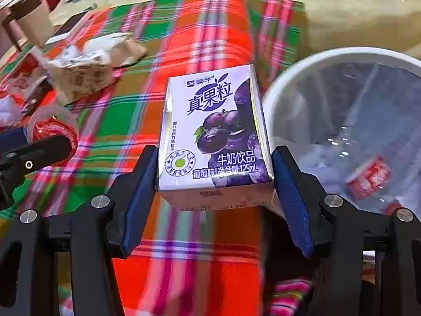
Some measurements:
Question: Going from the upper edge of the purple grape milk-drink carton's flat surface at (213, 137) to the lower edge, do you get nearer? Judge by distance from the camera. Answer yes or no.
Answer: Yes.

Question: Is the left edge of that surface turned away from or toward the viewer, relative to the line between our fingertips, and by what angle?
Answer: 11° away.

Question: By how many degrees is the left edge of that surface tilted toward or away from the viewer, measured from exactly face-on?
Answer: 13° away.

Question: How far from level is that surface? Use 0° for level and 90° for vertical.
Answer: 7°.

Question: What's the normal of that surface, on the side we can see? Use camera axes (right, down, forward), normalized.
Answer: (-0.20, -0.44, -0.87)

